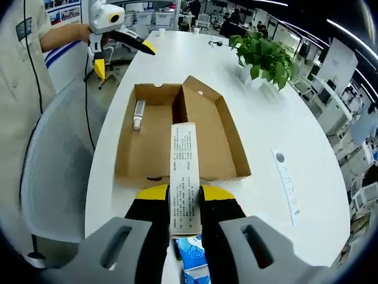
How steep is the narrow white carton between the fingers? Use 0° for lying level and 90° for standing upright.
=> 2°
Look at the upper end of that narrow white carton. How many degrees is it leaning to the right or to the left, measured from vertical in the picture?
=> 0°
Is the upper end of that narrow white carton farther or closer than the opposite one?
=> farther
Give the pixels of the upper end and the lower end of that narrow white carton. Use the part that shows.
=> (184, 123) and (184, 236)
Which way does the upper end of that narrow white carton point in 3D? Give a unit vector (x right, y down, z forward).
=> (-0.02, -0.86, 0.51)
